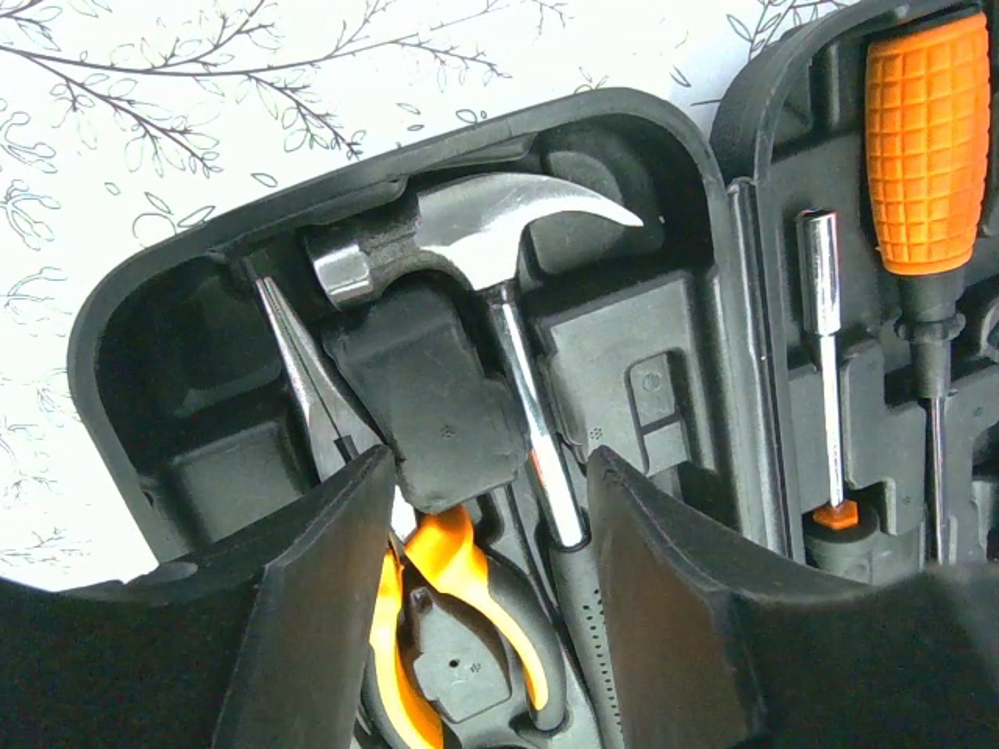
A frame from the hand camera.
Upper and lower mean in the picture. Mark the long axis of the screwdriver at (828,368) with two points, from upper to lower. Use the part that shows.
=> (816,208) and (838,530)
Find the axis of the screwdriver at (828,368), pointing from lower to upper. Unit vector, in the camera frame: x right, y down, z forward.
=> x=-0.29, y=-0.87, z=-0.40
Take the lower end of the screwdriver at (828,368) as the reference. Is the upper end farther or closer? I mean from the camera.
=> Closer.
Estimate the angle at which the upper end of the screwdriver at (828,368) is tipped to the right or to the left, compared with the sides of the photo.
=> Left by 4°.
